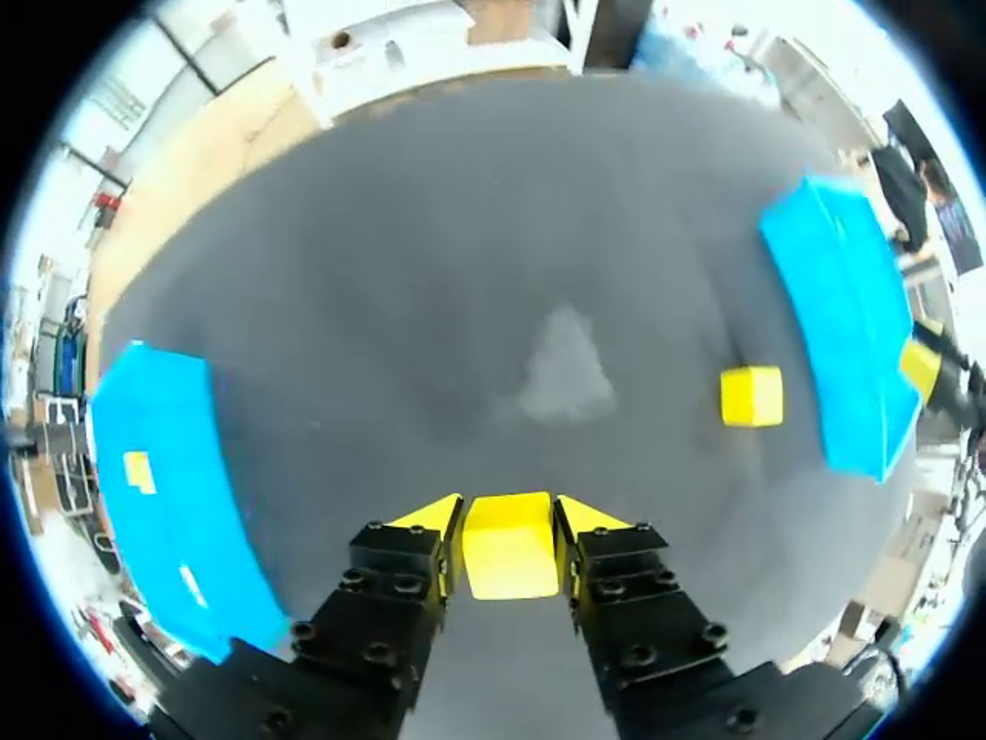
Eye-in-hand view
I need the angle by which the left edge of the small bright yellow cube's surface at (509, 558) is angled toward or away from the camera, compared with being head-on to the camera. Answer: away from the camera by 4°
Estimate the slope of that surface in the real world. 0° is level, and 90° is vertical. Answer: 6°
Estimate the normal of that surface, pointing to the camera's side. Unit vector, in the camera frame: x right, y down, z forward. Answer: [-0.11, -0.07, -0.99]
